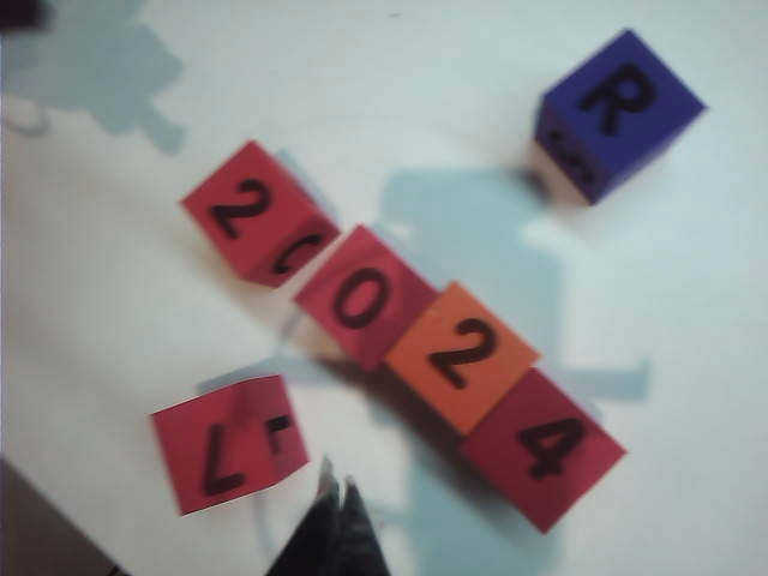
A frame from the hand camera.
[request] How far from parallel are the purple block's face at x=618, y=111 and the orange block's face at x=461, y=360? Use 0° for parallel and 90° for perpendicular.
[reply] 0 degrees.
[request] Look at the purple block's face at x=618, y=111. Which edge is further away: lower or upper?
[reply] The upper edge.
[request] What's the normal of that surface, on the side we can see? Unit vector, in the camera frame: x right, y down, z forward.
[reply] (-0.18, -0.09, -0.98)
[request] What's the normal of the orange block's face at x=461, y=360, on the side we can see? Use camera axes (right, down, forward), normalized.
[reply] (-0.17, -0.09, -0.98)
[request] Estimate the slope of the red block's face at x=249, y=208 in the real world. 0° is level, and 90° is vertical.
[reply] 0 degrees.
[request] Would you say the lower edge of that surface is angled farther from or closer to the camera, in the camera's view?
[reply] Closer to the camera.
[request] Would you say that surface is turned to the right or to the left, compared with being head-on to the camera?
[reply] To the left.
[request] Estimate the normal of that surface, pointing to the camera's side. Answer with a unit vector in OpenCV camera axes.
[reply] (-0.16, -0.09, -0.98)
